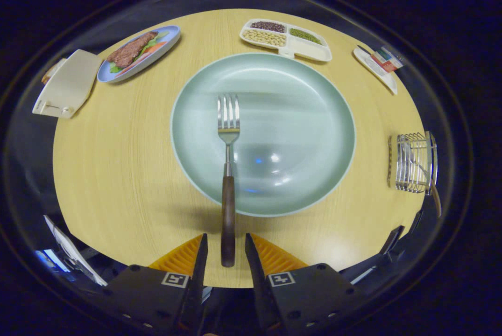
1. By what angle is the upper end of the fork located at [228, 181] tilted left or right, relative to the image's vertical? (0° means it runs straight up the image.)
0°.
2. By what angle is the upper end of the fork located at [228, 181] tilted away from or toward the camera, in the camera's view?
Away by 22°.
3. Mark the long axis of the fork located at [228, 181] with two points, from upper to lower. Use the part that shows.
[228, 94] and [228, 267]
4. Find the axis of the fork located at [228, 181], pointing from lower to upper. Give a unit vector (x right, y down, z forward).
[-0.04, -0.94, 0.33]
